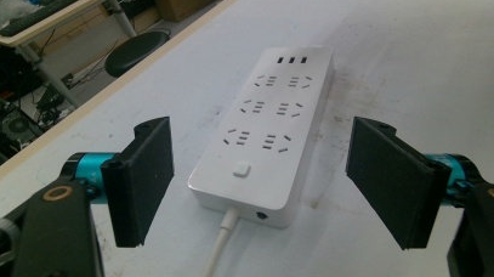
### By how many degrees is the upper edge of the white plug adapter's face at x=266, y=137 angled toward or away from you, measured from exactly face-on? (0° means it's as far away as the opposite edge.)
Away by 42°

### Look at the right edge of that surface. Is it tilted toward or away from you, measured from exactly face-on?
Toward

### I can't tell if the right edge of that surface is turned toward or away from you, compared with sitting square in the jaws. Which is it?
Toward

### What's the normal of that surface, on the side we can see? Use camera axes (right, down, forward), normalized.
(-0.22, -0.66, -0.71)

